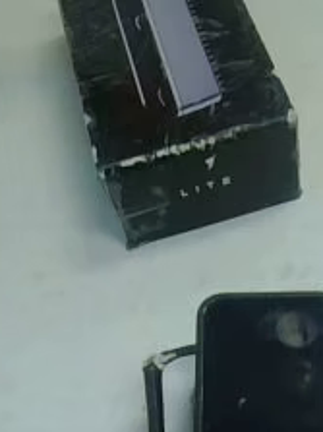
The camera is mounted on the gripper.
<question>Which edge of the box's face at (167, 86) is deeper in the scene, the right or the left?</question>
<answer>the left edge</answer>
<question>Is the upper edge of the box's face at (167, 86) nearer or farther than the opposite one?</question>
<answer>farther</answer>
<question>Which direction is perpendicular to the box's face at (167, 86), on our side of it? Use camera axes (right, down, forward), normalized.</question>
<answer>(-0.26, -0.66, -0.71)</answer>
